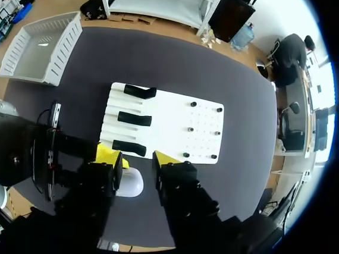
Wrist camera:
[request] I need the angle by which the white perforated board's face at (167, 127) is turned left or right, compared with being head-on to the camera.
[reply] 13 degrees right
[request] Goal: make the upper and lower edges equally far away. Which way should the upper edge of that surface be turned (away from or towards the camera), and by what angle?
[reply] turn it 2 degrees towards the camera
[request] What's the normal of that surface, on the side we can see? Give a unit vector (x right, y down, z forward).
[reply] [0.25, -0.04, -0.97]
